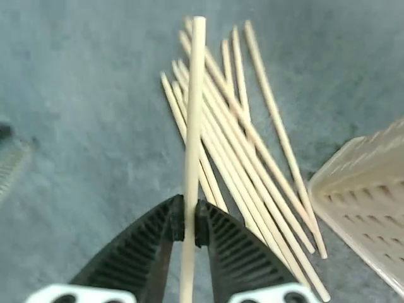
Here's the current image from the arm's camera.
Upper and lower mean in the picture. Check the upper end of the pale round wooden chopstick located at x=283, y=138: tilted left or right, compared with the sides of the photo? left
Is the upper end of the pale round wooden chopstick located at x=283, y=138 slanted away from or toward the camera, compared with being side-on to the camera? away from the camera
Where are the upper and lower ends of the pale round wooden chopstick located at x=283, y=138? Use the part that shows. x=243, y=22 and x=326, y=258
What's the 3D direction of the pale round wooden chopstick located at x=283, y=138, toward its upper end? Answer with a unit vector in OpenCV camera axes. x=-0.26, y=-0.94, z=0.23
